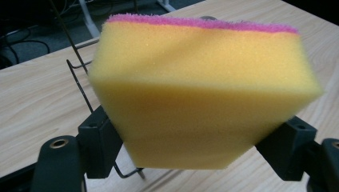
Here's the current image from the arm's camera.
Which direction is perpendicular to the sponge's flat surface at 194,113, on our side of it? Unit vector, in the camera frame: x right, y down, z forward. x=-0.03, y=0.83, z=-0.56
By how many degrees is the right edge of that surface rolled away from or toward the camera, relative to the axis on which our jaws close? 2 degrees toward.
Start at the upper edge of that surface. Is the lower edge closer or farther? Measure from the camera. Farther.
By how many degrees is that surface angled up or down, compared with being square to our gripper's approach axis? 38 degrees down.
